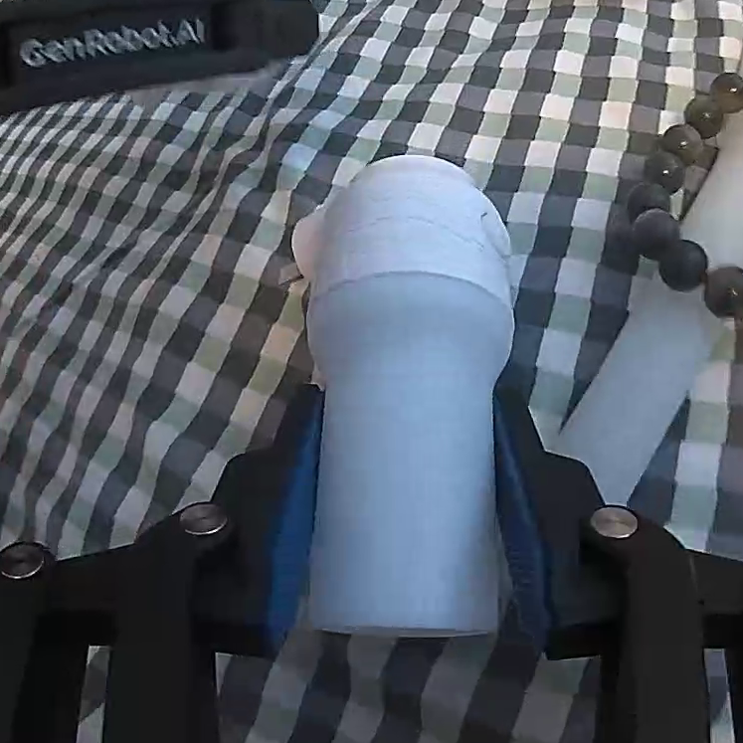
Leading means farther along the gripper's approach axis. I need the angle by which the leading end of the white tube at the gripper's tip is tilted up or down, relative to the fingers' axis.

41° up

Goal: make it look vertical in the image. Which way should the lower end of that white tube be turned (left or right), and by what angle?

Turn it 3° right

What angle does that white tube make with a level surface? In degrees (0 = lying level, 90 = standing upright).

1°

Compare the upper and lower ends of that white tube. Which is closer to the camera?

Lower

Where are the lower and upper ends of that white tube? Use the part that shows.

column 399, row 635 and column 423, row 158

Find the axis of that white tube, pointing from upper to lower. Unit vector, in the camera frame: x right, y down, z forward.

(-0.08, 0.92, -0.38)

